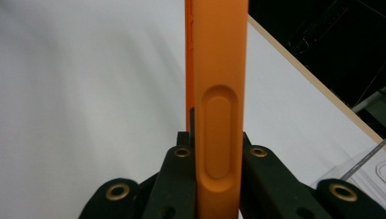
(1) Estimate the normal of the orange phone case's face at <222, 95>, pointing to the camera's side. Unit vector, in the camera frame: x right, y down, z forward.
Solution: [-0.01, 0.29, -0.96]
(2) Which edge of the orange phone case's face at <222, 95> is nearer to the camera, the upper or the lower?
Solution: The upper edge
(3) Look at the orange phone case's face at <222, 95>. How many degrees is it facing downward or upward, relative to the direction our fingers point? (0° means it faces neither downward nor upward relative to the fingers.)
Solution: 1 degree upward
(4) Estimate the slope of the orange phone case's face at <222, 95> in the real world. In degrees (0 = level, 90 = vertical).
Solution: 61 degrees
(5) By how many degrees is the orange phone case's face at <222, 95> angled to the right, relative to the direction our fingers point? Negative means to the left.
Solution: -1
